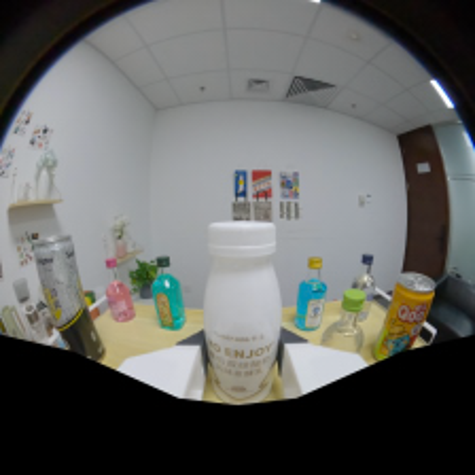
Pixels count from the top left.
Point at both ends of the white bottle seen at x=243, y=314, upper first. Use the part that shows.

x=243, y=221 and x=241, y=403

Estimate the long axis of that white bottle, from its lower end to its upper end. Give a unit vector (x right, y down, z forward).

(0.00, -1.00, -0.04)

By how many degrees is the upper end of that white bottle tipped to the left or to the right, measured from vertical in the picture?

To the right by 1°

